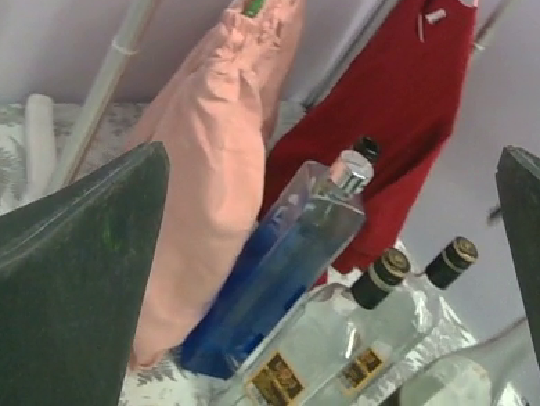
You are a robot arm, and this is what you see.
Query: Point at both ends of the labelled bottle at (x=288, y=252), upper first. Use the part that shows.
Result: (x=372, y=140) and (x=194, y=377)
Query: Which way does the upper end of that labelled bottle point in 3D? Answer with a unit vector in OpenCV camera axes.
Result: [0.49, -0.69, -0.54]
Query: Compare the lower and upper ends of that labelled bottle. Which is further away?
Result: lower
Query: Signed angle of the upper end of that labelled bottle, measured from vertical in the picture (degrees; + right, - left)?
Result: 37
